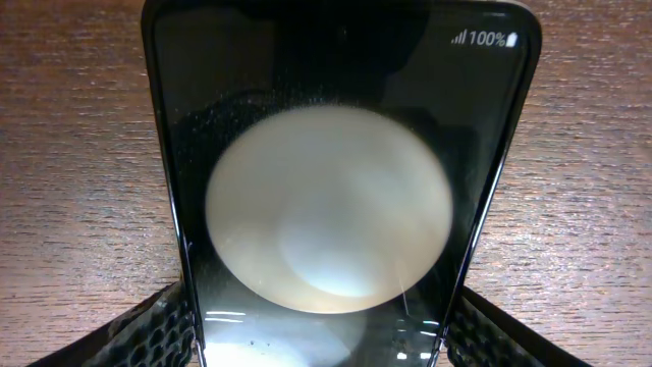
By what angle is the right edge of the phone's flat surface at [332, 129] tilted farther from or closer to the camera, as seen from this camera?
1 degree farther
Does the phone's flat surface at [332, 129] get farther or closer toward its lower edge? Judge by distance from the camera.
Farther
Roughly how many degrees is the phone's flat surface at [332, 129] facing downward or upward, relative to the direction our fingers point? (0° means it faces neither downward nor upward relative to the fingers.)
6 degrees up
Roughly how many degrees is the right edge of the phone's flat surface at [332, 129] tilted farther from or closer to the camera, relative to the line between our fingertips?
0 degrees
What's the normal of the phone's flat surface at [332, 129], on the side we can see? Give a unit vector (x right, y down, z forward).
x=-0.01, y=0.34, z=-0.94
